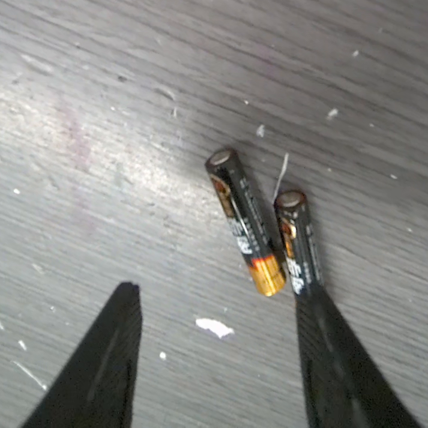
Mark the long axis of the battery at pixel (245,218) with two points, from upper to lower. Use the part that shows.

(219,150) and (274,294)

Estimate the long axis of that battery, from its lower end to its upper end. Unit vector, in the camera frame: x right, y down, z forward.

x=-0.37, y=-0.81, z=-0.46

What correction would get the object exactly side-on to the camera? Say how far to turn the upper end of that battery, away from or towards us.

Turn it away from us by 31 degrees

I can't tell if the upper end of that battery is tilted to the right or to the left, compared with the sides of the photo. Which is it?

To the left

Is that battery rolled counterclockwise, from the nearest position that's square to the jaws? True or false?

True

